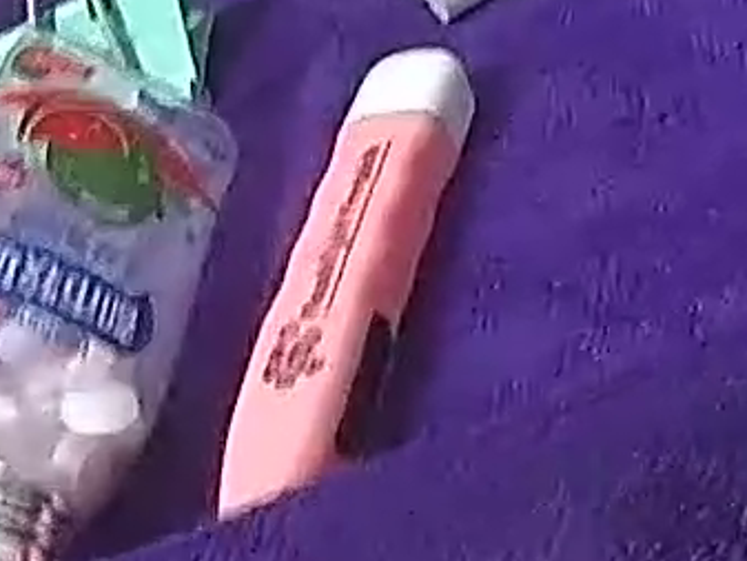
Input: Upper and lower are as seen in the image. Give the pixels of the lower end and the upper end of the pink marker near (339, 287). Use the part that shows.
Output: (257, 530) and (439, 49)
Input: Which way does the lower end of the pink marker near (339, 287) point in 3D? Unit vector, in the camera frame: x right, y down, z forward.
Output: x=-0.28, y=0.76, z=-0.58
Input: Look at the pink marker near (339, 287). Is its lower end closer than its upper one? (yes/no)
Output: Yes
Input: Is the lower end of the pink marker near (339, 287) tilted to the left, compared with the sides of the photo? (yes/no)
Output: Yes
